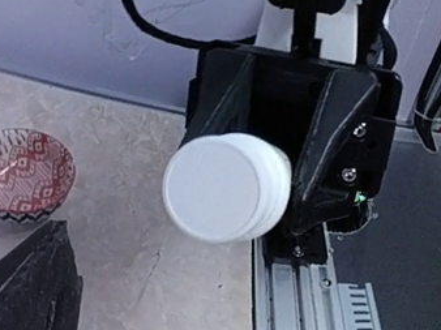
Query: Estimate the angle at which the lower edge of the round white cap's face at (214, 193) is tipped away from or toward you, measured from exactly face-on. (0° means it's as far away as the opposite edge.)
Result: away by 7°
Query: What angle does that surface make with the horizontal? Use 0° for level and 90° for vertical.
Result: 57°
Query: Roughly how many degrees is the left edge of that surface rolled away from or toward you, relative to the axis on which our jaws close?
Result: away by 11°
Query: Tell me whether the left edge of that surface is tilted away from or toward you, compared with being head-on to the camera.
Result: away
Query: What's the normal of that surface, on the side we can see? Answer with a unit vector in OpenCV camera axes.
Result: x=-0.27, y=0.06, z=-0.96
